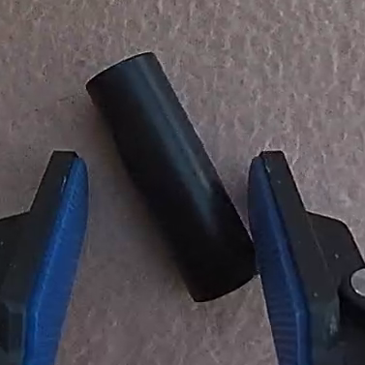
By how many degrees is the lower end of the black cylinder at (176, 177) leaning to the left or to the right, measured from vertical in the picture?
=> 27 deg right
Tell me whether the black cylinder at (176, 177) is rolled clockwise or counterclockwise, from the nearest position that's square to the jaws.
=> CCW
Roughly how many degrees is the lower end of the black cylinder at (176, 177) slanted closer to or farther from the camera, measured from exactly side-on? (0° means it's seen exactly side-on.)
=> 6 deg farther
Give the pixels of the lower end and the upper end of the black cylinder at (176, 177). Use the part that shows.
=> (234, 290) and (119, 63)
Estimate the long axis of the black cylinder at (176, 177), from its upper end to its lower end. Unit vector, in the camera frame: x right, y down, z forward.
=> [0.45, 0.89, 0.11]
